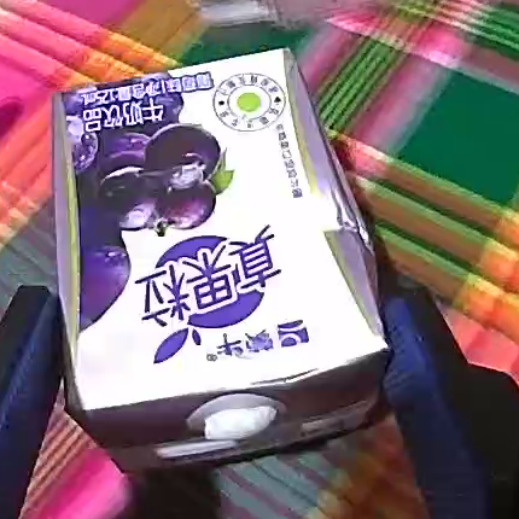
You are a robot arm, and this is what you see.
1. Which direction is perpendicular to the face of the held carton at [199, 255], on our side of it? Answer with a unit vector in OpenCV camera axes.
[-0.03, -0.53, -0.85]
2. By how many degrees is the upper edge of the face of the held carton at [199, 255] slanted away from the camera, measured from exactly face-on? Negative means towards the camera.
32
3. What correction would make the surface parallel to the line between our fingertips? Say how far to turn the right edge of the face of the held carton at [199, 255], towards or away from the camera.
Turn it 4 degrees away from the camera
